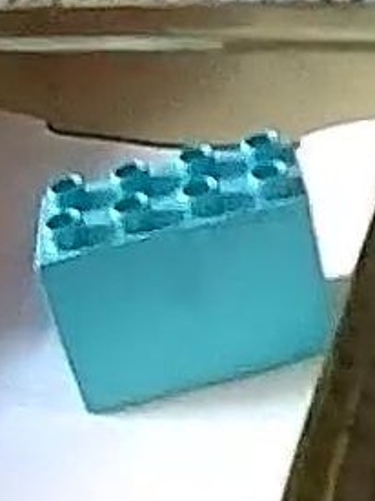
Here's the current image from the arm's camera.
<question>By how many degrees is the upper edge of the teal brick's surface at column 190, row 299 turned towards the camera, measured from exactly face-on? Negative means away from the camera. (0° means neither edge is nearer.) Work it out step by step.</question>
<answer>Normal (right, down, forward): [0.10, 0.46, -0.88]
Result: 30</answer>
